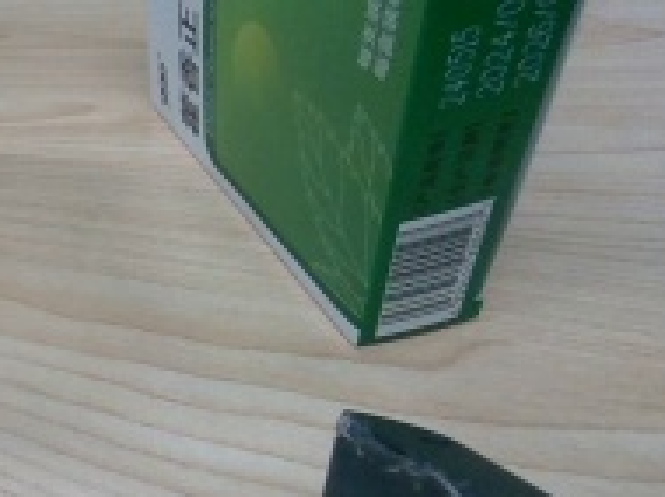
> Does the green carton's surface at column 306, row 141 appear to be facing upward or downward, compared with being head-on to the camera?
downward
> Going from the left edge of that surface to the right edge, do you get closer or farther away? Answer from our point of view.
closer
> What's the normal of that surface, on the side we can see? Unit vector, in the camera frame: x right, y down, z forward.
[-0.87, 0.23, -0.43]
